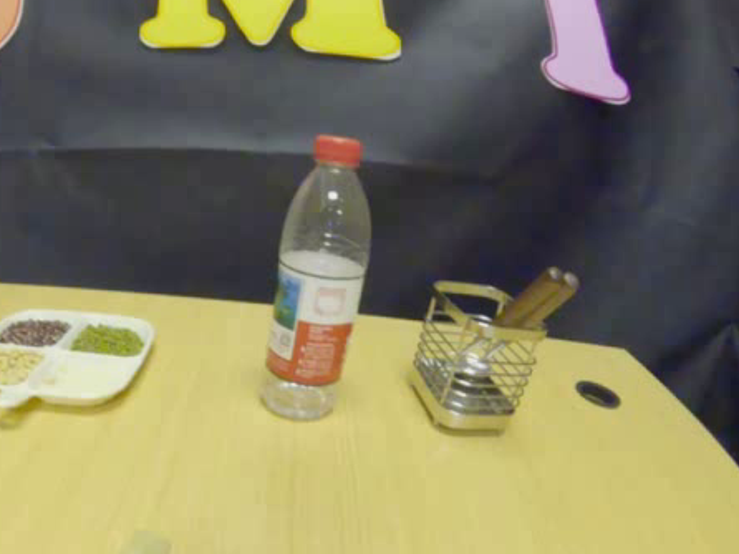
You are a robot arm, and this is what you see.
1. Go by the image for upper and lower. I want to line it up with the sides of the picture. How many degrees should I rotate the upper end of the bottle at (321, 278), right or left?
Turn it 9° left
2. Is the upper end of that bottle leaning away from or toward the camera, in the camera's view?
Toward
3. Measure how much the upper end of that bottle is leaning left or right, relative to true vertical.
0°
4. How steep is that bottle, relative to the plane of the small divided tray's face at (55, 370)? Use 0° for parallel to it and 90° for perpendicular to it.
84°
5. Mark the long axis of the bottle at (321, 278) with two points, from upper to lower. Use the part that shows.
(339, 136) and (293, 419)
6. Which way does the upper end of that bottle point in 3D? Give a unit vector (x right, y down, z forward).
(0.18, -0.97, -0.16)
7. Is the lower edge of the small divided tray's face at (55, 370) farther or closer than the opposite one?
Closer
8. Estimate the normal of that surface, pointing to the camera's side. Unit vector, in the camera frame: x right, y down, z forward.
(0.20, -0.95, -0.26)
